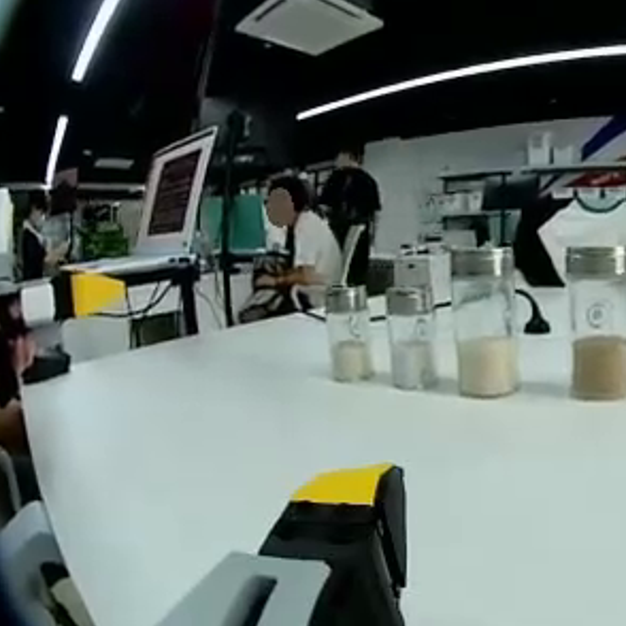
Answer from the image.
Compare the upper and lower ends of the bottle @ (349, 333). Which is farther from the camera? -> lower
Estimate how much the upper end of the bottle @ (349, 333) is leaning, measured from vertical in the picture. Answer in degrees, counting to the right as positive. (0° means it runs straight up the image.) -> -5
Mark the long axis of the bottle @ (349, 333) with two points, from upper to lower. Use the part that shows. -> (345, 285) and (354, 381)
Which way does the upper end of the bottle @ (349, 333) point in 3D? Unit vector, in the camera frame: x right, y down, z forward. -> x=-0.07, y=-0.99, z=-0.11
